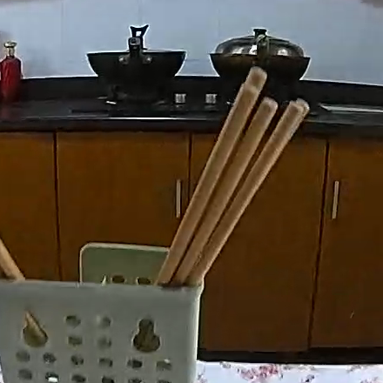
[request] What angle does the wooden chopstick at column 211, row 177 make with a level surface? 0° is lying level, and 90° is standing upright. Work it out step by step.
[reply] Ends: upper column 260, row 68; lower column 161, row 286
Axis, lower to upper (right, down, forward): x=0.33, y=-0.76, z=-0.56
Up: x=0.03, y=-0.97, z=-0.22
Result: 61 deg
